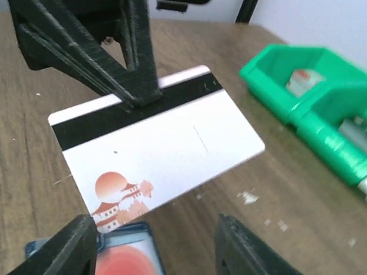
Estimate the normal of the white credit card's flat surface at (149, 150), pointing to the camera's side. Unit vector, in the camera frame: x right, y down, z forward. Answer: [0.30, -0.42, -0.86]
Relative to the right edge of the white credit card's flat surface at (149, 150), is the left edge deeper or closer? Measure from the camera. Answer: Closer
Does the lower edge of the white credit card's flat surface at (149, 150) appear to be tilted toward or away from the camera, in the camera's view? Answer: Toward the camera
